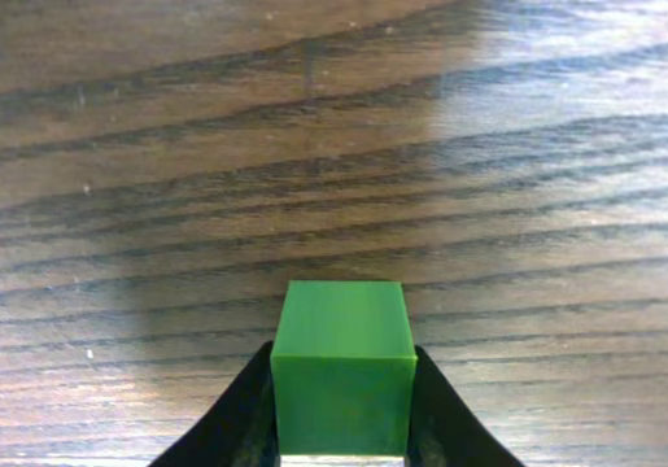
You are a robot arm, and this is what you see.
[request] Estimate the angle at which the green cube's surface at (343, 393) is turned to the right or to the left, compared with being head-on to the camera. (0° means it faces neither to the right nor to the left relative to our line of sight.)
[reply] 0 deg
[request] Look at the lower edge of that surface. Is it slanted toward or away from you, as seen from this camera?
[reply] away from me
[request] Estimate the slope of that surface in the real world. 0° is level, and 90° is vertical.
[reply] 6 deg
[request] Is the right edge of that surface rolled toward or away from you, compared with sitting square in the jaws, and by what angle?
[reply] 0 deg
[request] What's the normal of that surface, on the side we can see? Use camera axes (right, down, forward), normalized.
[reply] x=-0.02, y=0.30, z=-0.95
